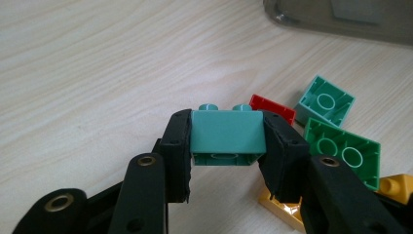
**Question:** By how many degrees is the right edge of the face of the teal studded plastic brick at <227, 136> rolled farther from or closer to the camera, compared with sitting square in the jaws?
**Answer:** 1 degree closer

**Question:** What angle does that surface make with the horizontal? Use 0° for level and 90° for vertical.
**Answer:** 6 degrees

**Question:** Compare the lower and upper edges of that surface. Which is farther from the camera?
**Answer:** upper

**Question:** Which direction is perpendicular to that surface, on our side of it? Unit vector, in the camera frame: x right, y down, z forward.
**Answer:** [-0.02, -0.36, -0.93]

